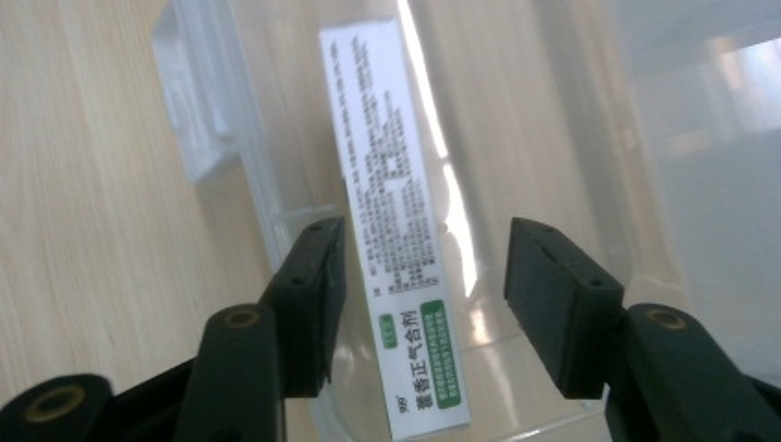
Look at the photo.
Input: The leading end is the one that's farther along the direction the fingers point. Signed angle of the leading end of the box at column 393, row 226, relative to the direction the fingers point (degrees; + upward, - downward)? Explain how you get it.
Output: Ends: upper column 353, row 22; lower column 433, row 434
Axis, lower to upper (right, down, forward): [-0.19, -0.98, -0.01]
Fingers: [-0.01, -0.31, 0.95]
Result: 72
